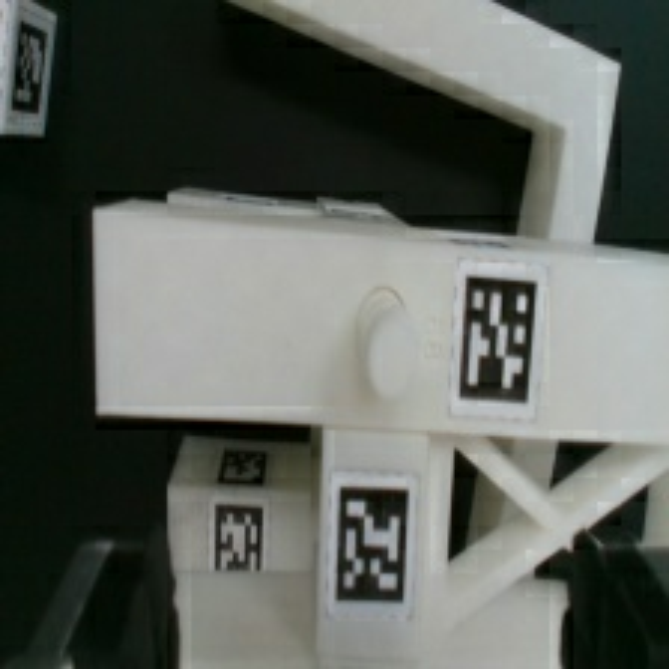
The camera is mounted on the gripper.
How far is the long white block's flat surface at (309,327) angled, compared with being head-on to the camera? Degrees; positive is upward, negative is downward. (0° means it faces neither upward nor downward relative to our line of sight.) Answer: -13
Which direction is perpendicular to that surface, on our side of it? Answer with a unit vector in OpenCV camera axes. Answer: (0.07, 0.23, -0.97)
